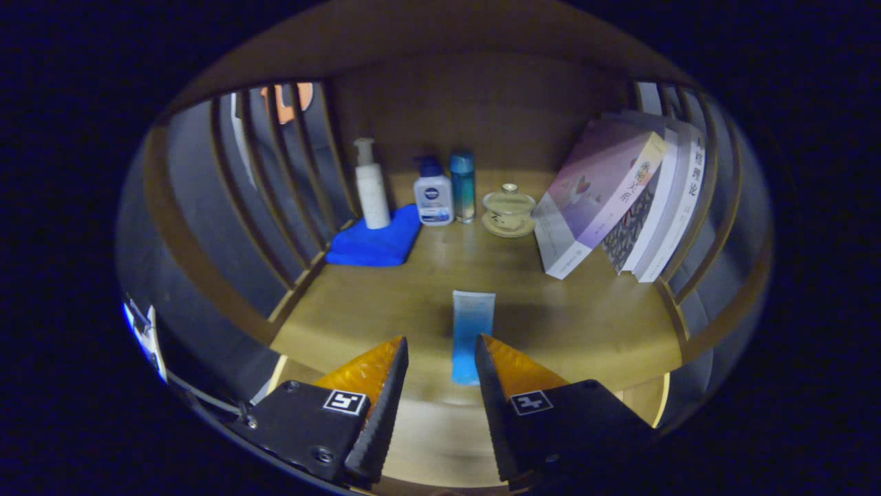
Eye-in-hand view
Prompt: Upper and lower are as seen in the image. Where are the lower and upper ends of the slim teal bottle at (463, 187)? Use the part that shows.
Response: (465, 223) and (460, 151)

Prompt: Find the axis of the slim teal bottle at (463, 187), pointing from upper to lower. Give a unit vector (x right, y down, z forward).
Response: (0.10, 0.76, 0.64)

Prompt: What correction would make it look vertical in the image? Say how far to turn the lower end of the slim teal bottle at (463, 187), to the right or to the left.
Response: turn it left by 4°

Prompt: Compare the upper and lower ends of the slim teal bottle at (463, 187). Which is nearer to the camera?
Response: upper

